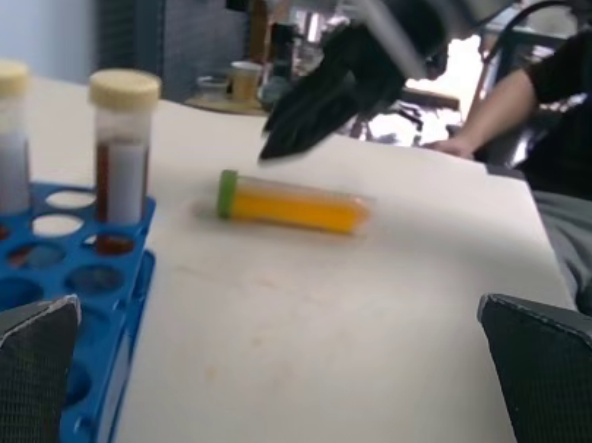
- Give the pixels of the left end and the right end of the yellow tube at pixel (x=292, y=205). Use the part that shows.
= (x=218, y=193) and (x=368, y=218)
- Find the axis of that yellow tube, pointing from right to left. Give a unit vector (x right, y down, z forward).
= (-0.98, -0.17, -0.12)
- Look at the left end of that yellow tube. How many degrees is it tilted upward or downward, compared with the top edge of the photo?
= Upward by 9°.
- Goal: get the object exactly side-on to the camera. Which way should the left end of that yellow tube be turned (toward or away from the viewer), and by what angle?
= Turn it away from the viewer by 6°.
